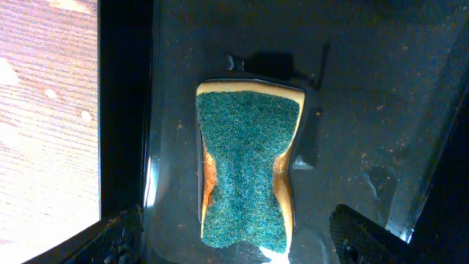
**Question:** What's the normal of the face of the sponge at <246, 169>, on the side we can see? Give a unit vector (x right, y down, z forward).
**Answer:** [-0.07, 0.22, -0.97]

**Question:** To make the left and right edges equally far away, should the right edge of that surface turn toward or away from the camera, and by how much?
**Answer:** Turn it away from the camera by 1°.

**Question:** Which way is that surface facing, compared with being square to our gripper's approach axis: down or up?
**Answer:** Up.

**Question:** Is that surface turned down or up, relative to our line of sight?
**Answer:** Down.

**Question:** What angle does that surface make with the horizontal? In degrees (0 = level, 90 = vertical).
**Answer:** 4°.

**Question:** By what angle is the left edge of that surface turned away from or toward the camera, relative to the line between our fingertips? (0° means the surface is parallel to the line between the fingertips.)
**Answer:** Away by 3°.

